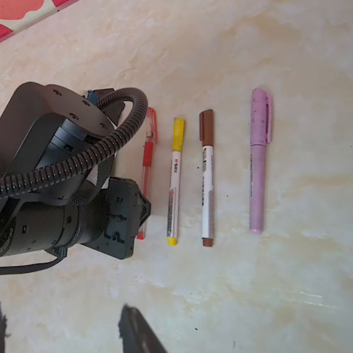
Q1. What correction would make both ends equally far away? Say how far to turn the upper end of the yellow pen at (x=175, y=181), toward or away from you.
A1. turn it 12 degrees toward me

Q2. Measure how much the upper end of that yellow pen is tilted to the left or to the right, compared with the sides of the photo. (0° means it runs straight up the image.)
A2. 4 degrees to the right

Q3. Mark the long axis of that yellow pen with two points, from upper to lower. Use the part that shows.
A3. (x=179, y=117) and (x=170, y=245)

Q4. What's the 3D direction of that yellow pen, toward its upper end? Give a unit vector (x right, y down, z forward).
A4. (0.08, -0.97, 0.21)

